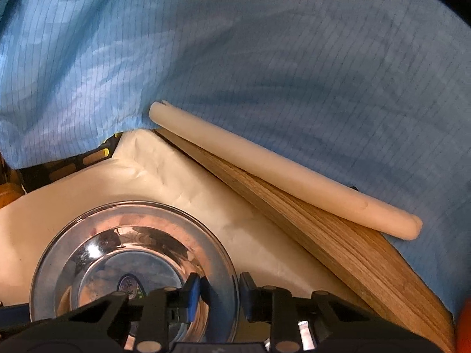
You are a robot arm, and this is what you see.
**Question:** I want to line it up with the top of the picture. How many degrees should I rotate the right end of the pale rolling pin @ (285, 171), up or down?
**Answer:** Turn it 26 degrees up

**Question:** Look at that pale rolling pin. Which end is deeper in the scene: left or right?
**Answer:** The left end

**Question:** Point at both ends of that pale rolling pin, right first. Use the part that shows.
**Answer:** (413, 244) and (147, 115)

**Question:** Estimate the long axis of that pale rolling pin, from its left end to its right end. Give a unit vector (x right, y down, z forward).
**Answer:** (0.85, 0.41, -0.34)

